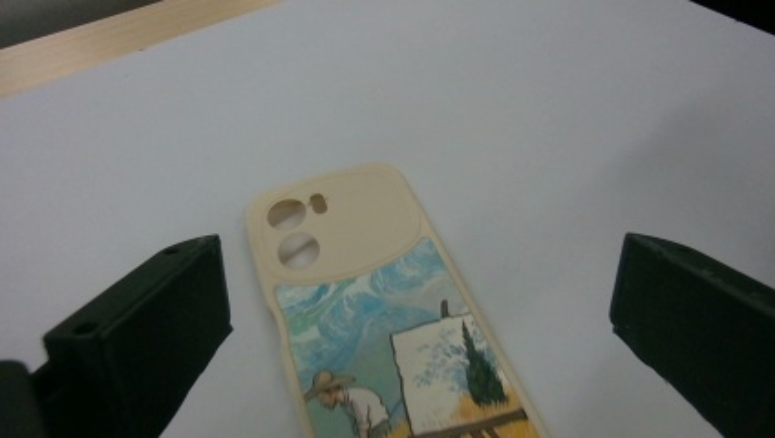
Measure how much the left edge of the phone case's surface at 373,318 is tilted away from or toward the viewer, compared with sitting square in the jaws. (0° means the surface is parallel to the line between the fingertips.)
toward by 5°

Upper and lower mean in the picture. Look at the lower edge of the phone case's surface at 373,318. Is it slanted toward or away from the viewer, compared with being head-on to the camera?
toward

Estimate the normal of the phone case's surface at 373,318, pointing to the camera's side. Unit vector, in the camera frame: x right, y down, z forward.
x=0.09, y=-0.58, z=-0.81

